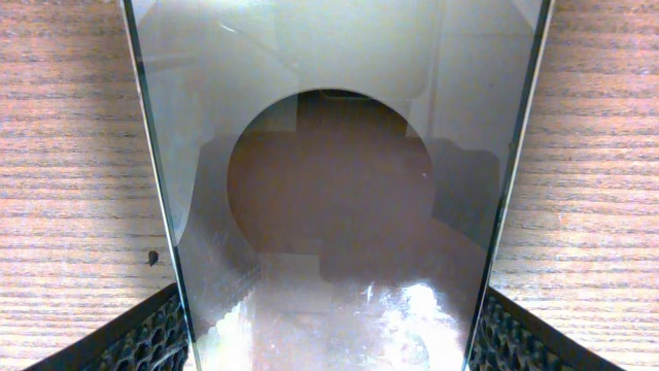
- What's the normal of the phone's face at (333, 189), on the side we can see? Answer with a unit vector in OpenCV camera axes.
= [-0.02, 0.34, -0.94]
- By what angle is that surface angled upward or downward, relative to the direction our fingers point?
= upward by 6 deg
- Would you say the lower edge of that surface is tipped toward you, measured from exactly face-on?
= no
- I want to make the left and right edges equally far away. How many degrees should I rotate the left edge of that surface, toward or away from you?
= 0 deg
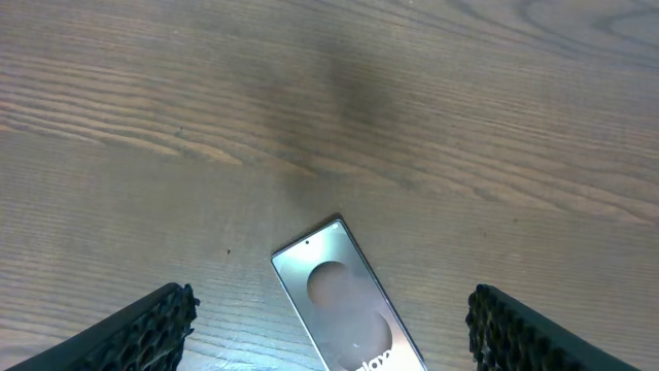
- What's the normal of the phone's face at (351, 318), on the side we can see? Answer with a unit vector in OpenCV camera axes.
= [0.09, -0.21, -0.97]
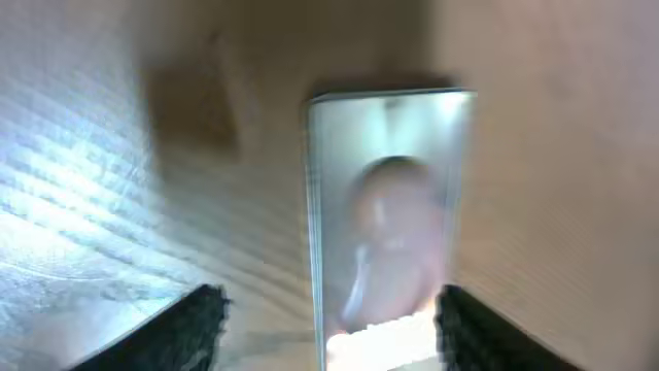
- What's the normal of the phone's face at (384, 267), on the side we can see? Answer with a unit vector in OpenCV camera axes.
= [0.39, 0.29, -0.87]
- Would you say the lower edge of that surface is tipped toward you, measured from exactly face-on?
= no
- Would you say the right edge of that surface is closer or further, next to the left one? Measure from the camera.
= further
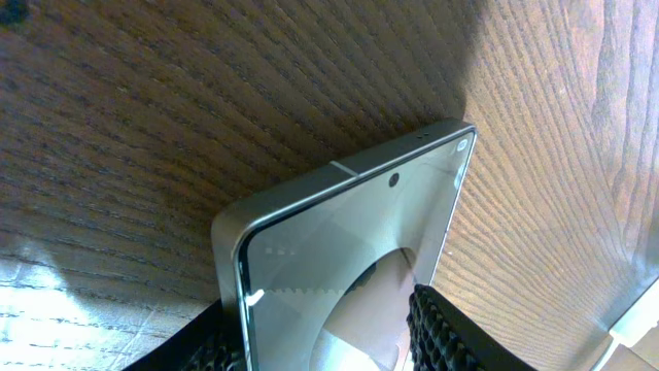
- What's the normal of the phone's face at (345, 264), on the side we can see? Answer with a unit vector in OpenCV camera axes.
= [0.62, 0.42, -0.66]
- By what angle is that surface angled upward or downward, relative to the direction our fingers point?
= downward by 6 deg
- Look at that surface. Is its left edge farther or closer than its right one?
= closer
